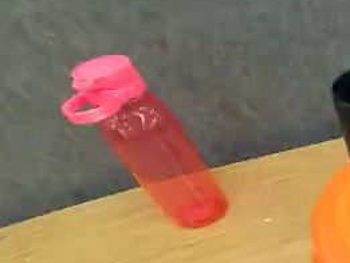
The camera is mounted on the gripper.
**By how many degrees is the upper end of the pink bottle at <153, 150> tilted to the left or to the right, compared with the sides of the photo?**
34° left

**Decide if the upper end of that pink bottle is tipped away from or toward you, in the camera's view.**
toward

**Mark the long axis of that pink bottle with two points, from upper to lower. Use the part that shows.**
<92, 59> and <205, 224>

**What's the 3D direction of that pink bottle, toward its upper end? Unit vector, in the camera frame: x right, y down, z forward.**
(-0.39, -0.84, -0.37)

